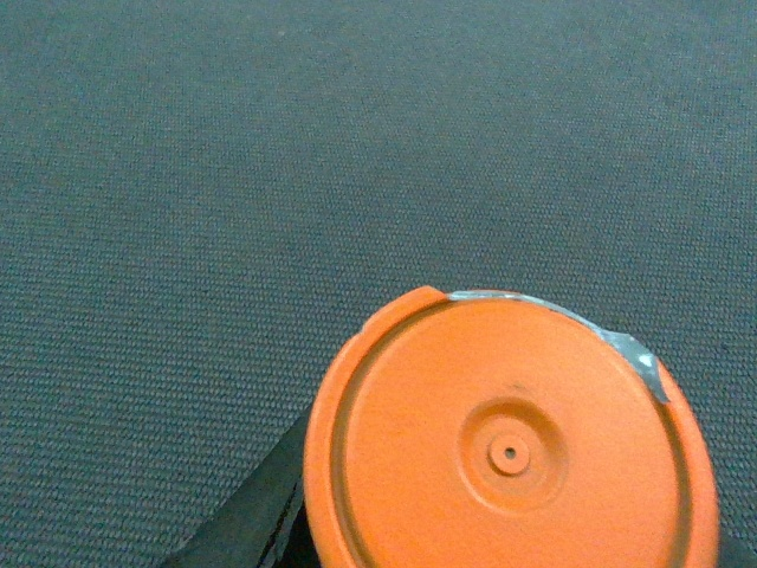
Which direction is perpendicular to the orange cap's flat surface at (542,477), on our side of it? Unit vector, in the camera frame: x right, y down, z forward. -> x=-0.02, y=-0.39, z=-0.92
